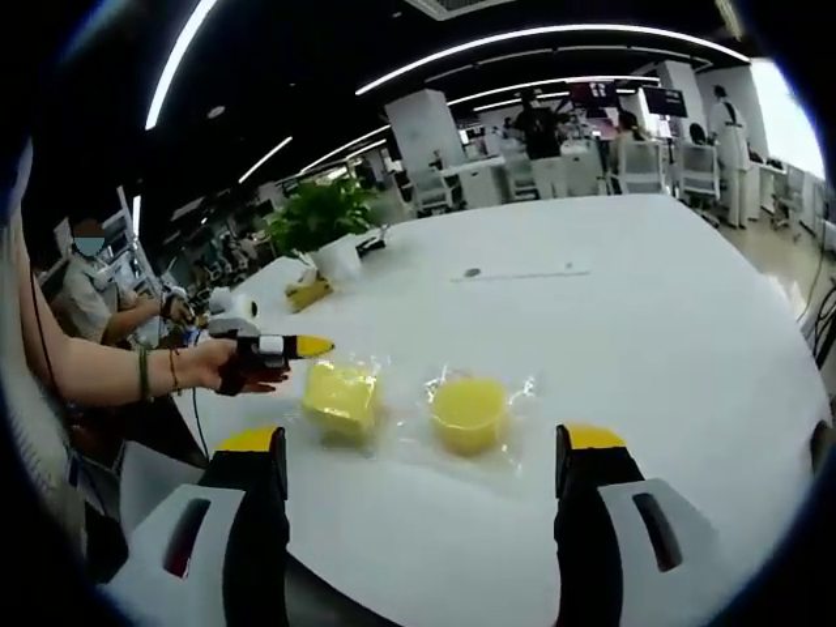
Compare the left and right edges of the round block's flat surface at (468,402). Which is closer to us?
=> Right
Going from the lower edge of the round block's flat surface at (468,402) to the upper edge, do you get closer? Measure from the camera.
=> No
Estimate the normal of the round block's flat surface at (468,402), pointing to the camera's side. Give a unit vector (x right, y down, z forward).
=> x=-0.34, y=-0.77, z=-0.54
